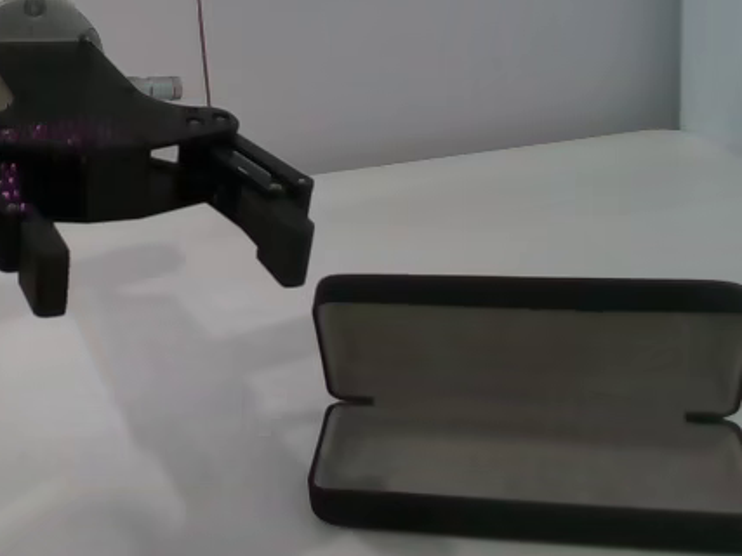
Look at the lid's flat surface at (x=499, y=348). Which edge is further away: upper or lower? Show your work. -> Normal (right, down, forward): (-0.15, 0.68, -0.72)
Result: lower
